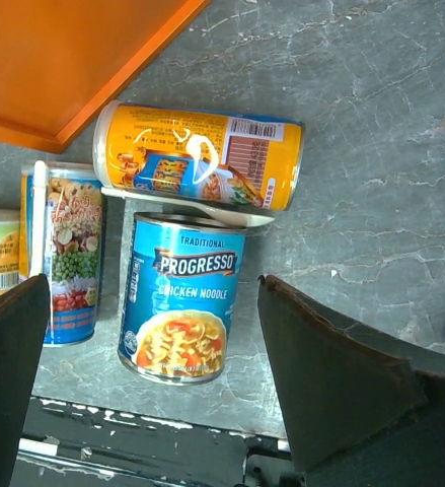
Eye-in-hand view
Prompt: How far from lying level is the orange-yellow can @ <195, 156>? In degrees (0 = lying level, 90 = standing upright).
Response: 0°

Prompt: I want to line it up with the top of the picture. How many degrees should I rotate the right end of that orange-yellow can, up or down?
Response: turn it 7° up

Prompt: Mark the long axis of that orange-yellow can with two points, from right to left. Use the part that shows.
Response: <299, 168> and <93, 144>

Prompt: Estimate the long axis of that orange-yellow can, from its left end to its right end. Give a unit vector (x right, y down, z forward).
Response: (0.99, 0.16, -0.04)

